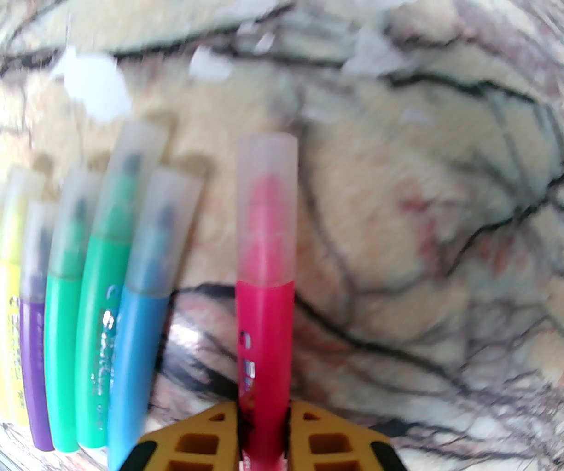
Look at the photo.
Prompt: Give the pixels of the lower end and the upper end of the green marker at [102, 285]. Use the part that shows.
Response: [91, 448] and [147, 122]

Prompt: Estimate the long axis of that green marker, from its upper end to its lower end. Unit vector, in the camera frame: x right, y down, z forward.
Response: x=-0.29, y=0.96, z=0.02

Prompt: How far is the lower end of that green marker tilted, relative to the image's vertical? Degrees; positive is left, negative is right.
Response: 10

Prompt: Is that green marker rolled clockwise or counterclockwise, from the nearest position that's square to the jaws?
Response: Clockwise.

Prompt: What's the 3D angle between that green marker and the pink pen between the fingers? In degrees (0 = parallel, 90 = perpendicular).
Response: 17°.

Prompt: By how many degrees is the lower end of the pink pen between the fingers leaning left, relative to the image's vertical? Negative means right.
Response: 0

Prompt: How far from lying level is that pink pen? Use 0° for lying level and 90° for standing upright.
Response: 1°.

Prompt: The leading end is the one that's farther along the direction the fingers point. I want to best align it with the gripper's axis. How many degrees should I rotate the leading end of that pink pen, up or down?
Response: Turn it down by 67°.

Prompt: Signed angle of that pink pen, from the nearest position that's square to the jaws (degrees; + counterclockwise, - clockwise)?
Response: -1

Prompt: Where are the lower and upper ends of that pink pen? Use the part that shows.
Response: [263, 470] and [265, 132]

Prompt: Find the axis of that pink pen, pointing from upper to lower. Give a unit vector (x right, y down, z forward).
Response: x=-0.01, y=1.00, z=0.07

